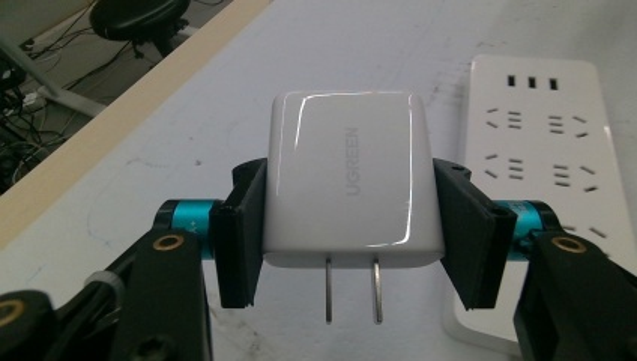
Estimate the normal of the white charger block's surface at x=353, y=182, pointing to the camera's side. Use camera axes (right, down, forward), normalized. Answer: [-0.03, -0.39, -0.92]
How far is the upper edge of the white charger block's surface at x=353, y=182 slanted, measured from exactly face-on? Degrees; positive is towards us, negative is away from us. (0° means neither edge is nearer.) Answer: -23
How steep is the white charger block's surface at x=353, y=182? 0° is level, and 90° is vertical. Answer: 12 degrees
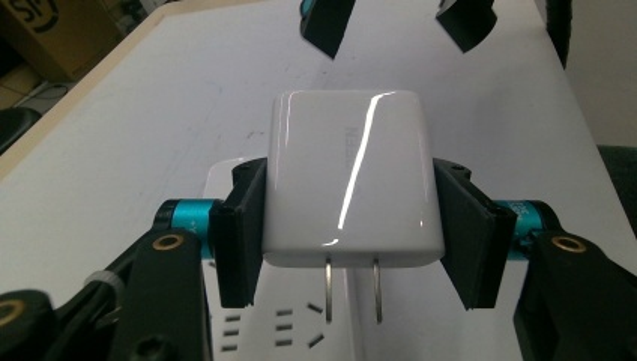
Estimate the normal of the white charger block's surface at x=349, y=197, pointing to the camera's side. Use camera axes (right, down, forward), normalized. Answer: [-0.03, -0.30, -0.95]
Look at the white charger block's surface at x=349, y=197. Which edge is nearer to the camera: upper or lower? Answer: the lower edge
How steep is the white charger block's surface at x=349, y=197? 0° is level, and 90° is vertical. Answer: 25 degrees
